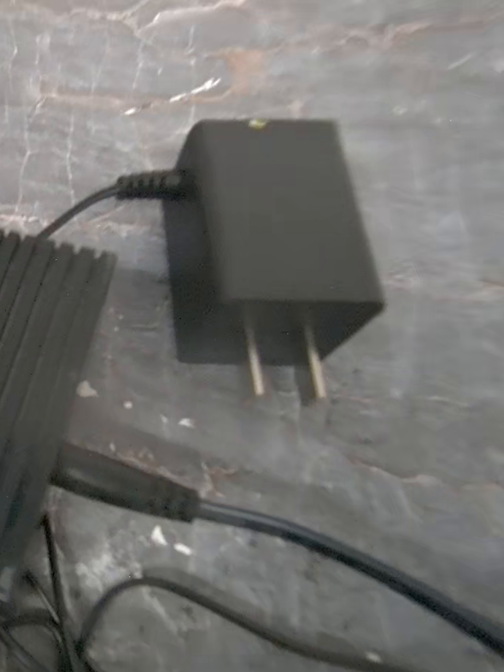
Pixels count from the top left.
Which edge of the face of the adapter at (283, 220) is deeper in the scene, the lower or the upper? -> Upper
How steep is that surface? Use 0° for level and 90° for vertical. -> 1 degree
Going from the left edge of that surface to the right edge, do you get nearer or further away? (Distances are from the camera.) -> Further away
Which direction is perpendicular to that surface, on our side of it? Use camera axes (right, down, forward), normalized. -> [0.41, -0.48, -0.77]
